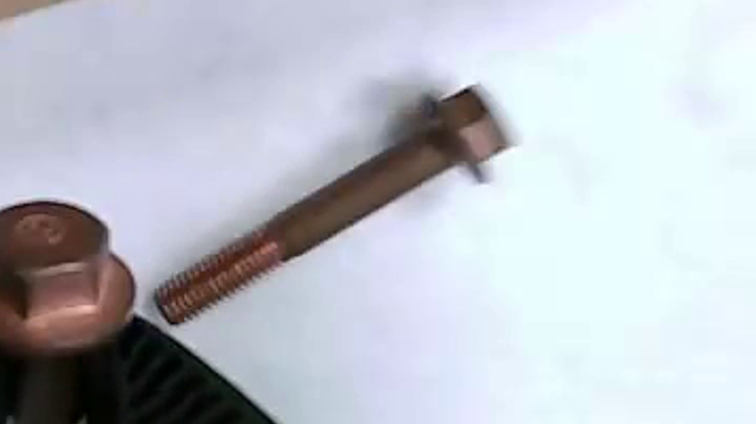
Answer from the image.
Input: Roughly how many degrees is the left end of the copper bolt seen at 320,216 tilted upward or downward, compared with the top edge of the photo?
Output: down by 30°
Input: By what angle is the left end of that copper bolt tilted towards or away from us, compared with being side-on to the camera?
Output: towards by 2°
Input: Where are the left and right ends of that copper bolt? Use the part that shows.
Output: 160,310 and 494,115
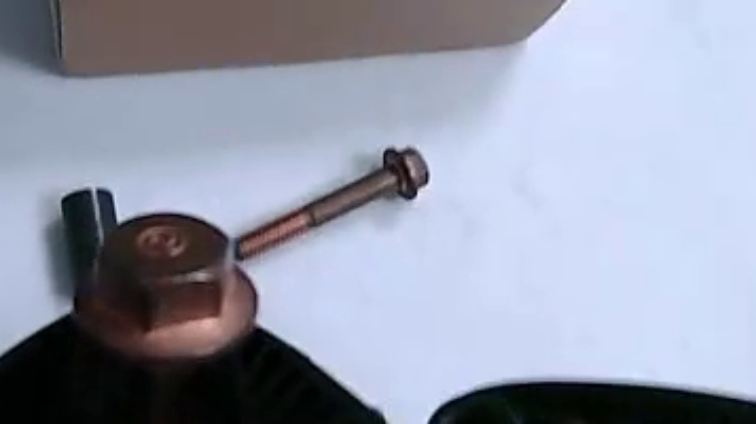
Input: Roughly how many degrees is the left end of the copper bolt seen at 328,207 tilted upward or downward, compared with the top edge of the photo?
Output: down by 25°
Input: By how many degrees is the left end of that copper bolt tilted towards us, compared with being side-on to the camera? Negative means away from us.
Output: 19
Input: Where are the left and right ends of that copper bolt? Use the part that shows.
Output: 233,252 and 425,162
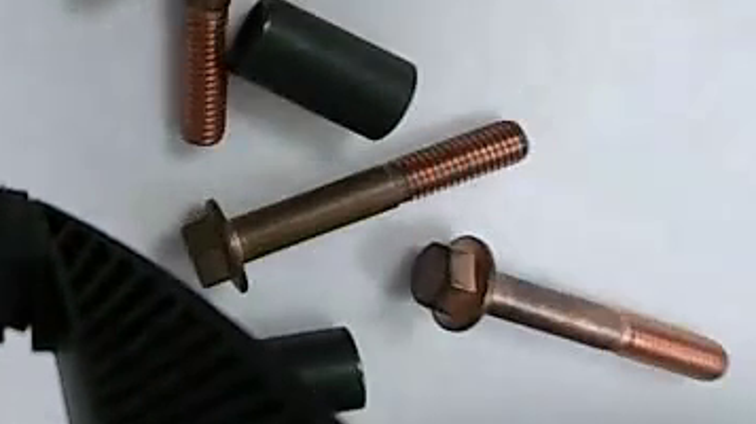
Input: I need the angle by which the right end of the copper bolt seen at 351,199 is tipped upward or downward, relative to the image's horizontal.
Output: up by 20°
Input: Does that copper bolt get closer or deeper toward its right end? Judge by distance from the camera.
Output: deeper
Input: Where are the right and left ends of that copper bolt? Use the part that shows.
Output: 525,136 and 190,258
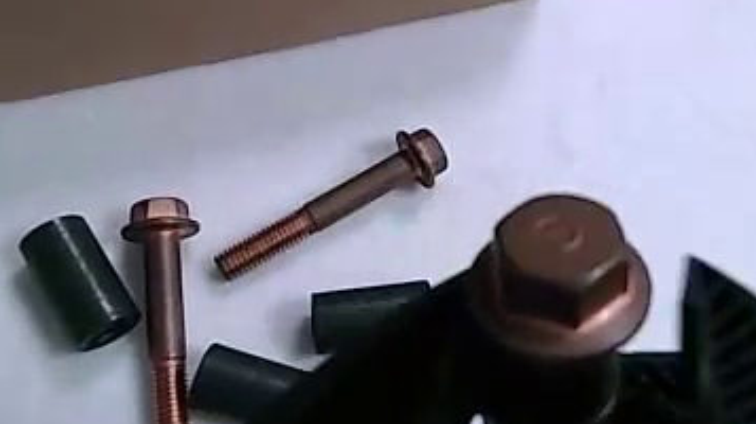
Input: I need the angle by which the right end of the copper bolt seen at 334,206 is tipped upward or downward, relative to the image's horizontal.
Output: up by 29°
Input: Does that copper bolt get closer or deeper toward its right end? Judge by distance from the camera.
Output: deeper
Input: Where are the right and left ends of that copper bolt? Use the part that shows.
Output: 442,146 and 219,270
